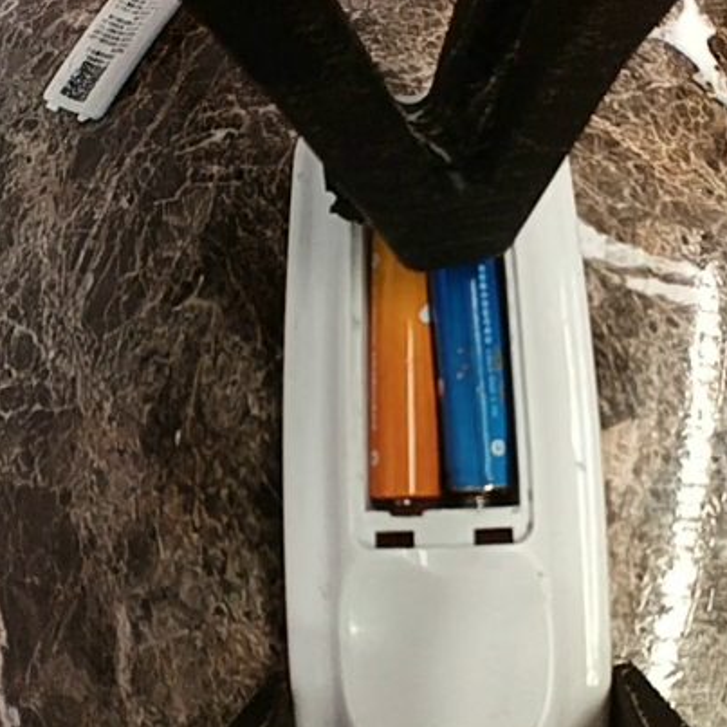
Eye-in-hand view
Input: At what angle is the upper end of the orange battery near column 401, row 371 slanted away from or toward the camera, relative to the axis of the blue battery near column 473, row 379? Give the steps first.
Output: Ends: upper column 395, row 234; lower column 409, row 507
Axis, lower to upper (right, down, forward): (-0.04, -0.97, 0.26)
Other ends: upper column 464, row 264; lower column 482, row 493
Other axis, lower to upper: (-0.04, -0.98, 0.22)
Result: 2° away from the camera
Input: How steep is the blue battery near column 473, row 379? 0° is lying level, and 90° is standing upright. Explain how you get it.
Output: Ends: upper column 464, row 264; lower column 482, row 493
Axis, lower to upper (right, down, forward): (-0.04, -0.98, 0.22)
Up: (-0.14, -0.24, -0.96)
Result: 2°
